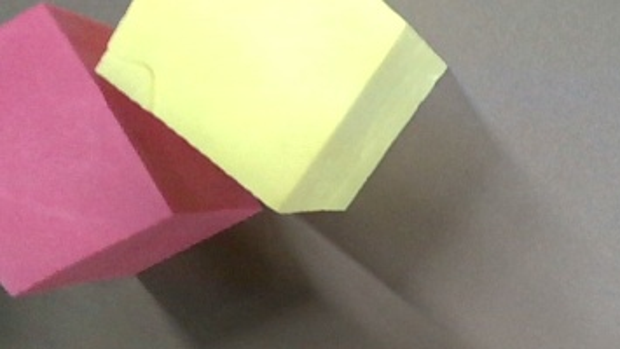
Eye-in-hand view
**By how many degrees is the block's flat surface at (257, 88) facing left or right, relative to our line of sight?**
24 degrees left

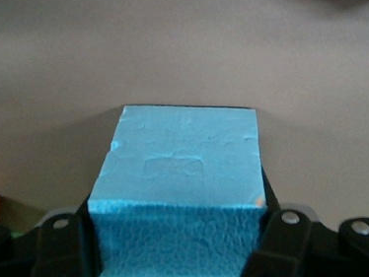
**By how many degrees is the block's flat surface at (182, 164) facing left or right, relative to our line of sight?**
3 degrees right

